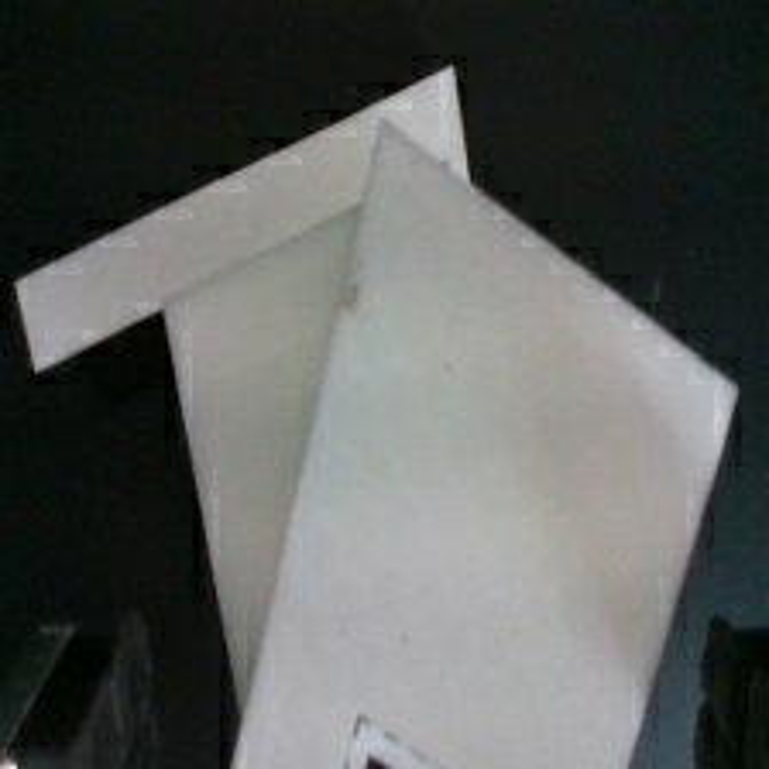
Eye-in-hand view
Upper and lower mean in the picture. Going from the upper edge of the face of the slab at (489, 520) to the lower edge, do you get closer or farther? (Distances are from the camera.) farther
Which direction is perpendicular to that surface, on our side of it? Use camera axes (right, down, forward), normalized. (-0.01, 0.18, -0.98)
